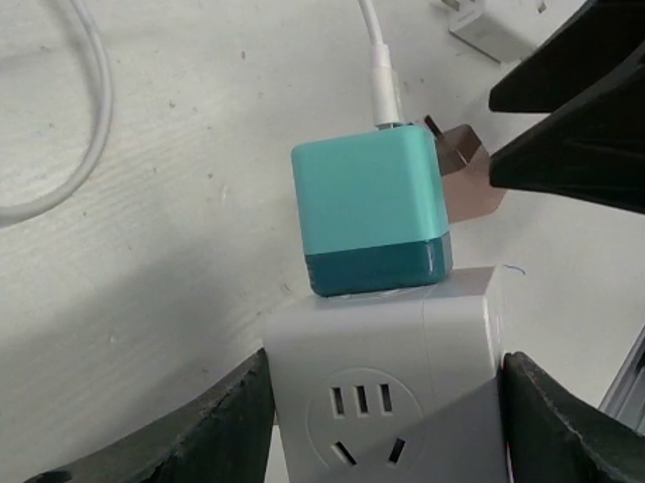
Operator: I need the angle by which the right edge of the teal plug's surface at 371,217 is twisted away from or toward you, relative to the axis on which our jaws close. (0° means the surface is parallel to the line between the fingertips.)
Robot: toward by 10 deg
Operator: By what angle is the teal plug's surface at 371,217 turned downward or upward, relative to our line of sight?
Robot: up by 3 deg
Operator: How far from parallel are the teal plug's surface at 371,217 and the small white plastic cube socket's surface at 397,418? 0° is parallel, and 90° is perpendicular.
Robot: 3 deg
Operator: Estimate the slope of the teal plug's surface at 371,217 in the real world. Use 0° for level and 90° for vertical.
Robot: 55 deg
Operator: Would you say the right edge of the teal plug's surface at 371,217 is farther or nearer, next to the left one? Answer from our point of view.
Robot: nearer
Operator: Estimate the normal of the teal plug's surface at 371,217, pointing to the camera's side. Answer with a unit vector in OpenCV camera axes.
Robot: x=-0.34, y=0.00, z=-0.94
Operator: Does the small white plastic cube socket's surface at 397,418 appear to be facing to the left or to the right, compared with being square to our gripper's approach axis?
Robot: left
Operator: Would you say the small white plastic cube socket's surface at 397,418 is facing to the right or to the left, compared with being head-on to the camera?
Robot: left
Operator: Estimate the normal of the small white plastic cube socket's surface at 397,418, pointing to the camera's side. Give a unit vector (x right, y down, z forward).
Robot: x=-0.33, y=0.05, z=-0.94
